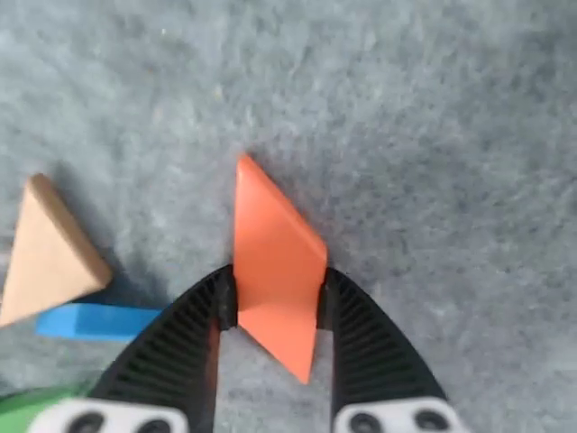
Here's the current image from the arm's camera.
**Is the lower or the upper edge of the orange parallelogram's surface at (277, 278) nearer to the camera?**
Upper.

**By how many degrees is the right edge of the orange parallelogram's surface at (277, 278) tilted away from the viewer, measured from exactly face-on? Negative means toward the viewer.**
-8

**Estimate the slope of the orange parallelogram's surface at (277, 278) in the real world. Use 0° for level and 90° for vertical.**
4 degrees.

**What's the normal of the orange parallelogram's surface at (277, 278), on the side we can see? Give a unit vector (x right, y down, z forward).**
(-0.09, 0.41, -0.91)

